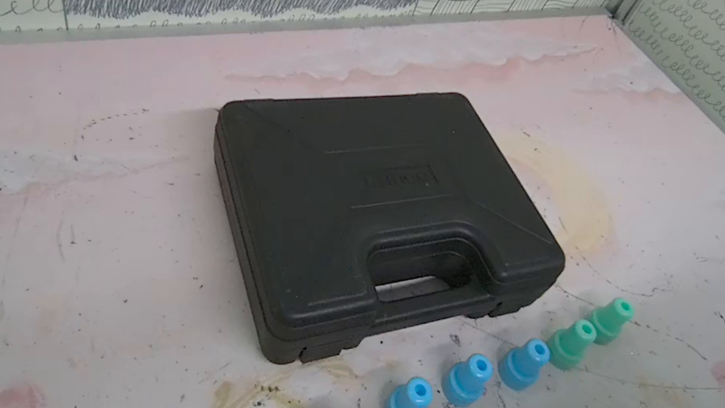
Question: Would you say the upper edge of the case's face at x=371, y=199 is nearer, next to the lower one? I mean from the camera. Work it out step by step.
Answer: Normal (right, down, forward): x=0.26, y=-0.62, z=-0.74
Result: no

